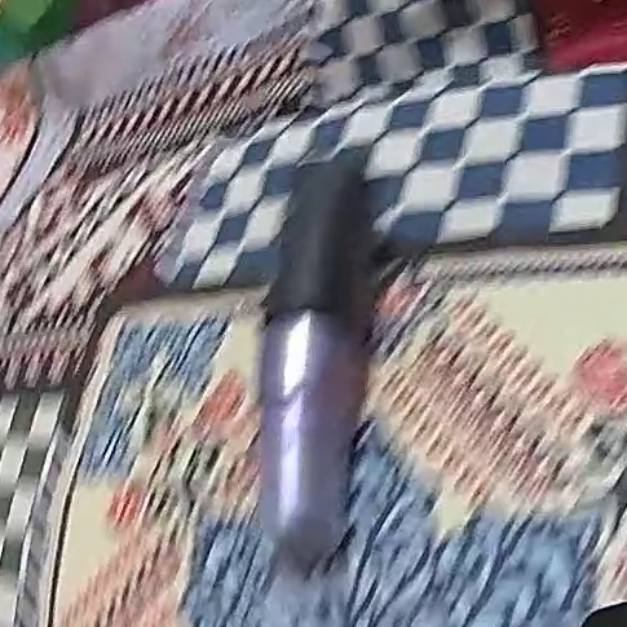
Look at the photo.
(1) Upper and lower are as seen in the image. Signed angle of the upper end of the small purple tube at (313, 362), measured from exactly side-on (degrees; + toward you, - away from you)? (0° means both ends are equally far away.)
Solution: -22
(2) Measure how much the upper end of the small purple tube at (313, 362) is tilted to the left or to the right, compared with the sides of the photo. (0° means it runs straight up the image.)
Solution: to the right by 6°
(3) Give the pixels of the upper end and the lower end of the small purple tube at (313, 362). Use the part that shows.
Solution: (348, 155) and (302, 572)
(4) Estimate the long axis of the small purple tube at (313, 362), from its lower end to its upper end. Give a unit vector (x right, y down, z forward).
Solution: x=0.14, y=-0.90, z=0.41
